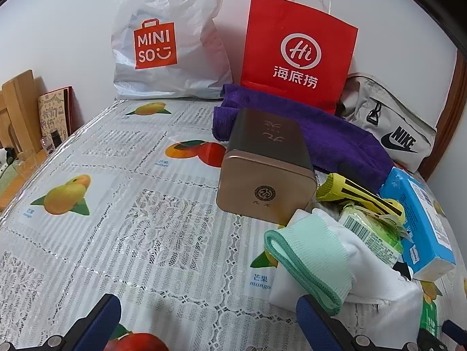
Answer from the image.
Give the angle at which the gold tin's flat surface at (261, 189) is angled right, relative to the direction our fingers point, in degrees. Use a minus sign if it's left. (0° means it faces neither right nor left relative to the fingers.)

-14

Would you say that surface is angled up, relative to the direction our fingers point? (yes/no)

No.

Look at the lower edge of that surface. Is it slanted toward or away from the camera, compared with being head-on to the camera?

Away from the camera.

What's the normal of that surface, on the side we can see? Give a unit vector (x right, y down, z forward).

(-0.11, 0.57, -0.81)

